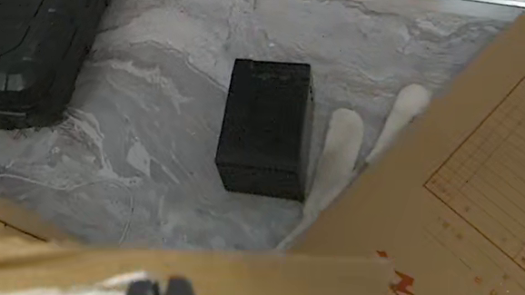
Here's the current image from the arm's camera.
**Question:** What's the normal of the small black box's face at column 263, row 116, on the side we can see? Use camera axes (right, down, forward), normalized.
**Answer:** [-0.11, -0.49, -0.86]

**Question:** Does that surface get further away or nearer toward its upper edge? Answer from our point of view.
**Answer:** further away

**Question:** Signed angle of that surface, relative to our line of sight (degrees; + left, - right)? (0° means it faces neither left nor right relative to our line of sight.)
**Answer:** 8

